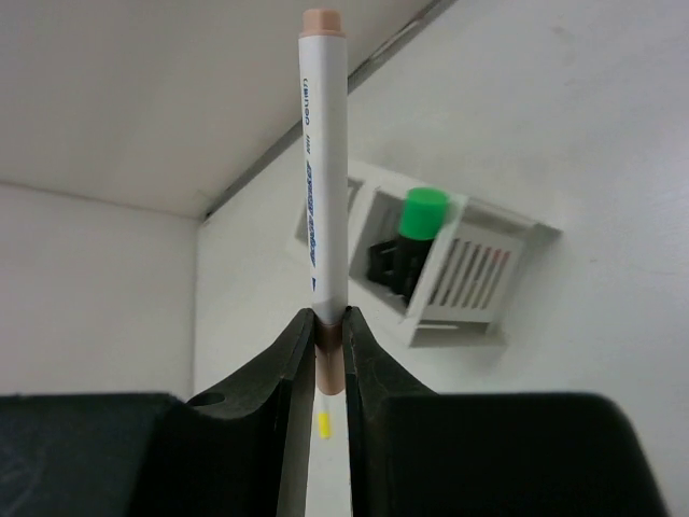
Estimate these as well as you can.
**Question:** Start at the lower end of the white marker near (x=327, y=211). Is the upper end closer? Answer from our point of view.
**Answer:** Yes.

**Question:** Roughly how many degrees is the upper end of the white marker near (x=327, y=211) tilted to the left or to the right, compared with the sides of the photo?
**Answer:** Left by 2°.

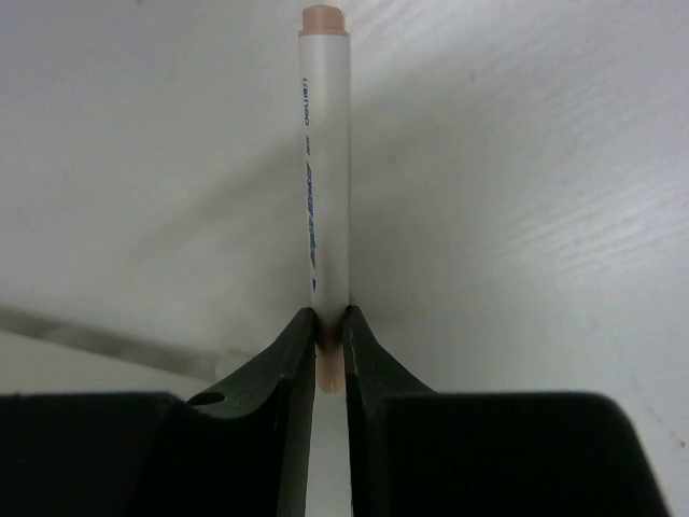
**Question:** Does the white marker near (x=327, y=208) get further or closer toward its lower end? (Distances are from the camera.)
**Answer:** Further.

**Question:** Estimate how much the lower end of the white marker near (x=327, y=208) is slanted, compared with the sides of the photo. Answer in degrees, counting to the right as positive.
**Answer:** 1

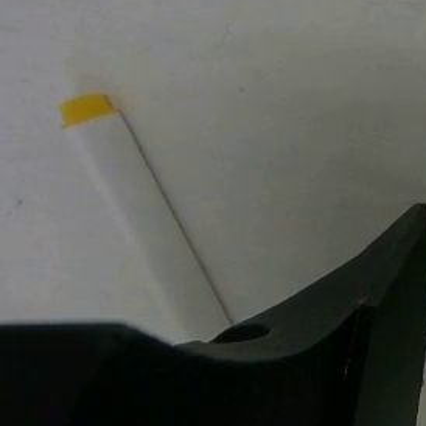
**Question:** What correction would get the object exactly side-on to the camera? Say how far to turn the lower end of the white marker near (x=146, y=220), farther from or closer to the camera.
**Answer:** Turn it closer to the camera by 3°.

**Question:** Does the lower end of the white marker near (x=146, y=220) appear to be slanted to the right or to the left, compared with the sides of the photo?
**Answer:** Right.

